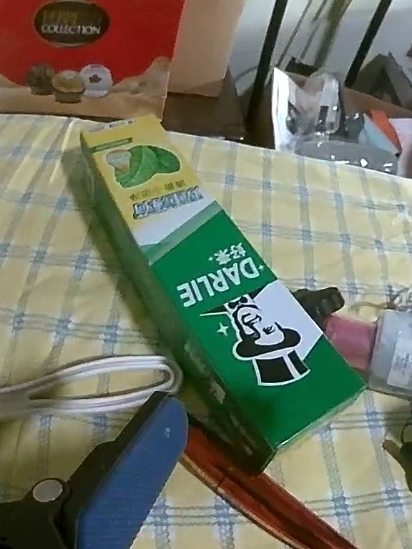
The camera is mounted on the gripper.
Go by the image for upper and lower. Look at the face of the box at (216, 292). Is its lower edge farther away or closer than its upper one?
closer
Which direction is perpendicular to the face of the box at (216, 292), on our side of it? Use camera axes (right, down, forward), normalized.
x=0.07, y=-0.59, z=-0.80
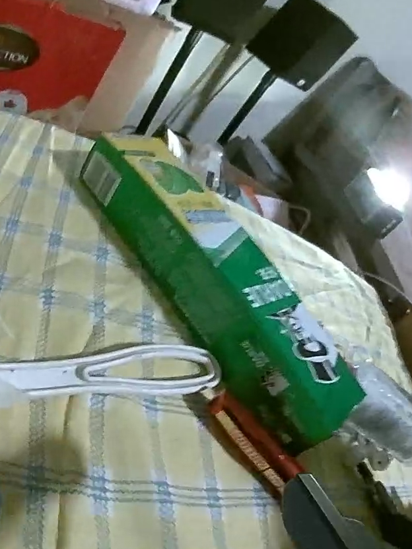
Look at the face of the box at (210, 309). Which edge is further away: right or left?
left
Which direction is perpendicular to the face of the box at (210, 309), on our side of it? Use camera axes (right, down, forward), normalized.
x=-0.58, y=0.12, z=-0.80
